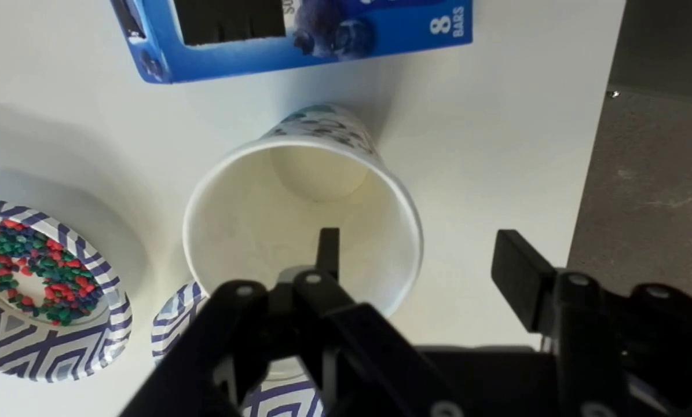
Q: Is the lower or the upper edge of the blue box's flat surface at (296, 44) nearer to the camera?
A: The upper edge
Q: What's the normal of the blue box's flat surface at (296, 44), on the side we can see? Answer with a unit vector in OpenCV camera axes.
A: [-0.01, 0.49, -0.87]
